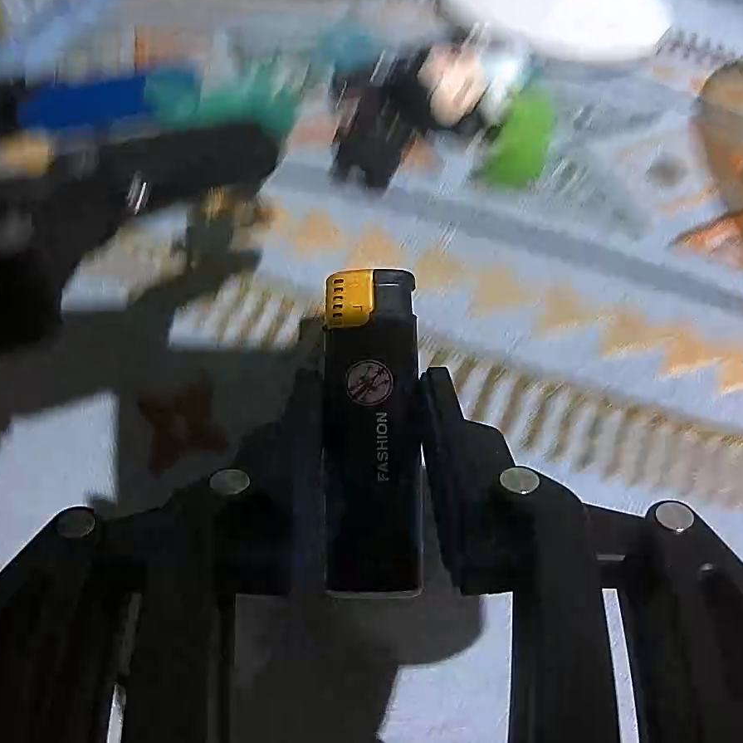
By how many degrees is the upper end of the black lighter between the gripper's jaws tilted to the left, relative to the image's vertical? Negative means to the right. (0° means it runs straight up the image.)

1

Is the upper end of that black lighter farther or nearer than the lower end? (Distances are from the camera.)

farther

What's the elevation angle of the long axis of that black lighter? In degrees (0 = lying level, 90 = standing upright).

7°

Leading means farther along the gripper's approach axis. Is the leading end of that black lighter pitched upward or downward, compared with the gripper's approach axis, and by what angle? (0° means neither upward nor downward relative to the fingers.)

47° upward

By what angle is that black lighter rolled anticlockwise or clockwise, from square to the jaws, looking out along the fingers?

1° anticlockwise

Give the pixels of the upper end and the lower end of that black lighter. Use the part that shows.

(x=370, y=268) and (x=377, y=596)

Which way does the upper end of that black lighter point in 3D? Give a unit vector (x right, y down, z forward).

(-0.02, -0.97, 0.25)

